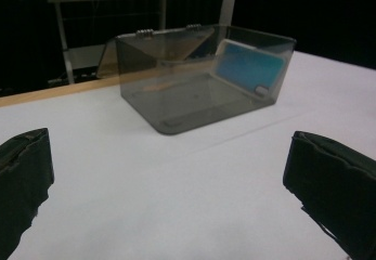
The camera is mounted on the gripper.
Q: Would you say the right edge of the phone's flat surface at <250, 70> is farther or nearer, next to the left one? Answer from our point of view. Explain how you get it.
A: Normal (right, down, forward): (0.58, 0.49, -0.65)
Result: farther
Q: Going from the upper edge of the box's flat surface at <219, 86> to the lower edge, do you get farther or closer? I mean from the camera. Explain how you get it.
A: Normal (right, down, forward): (0.56, 0.49, -0.66)
Result: farther
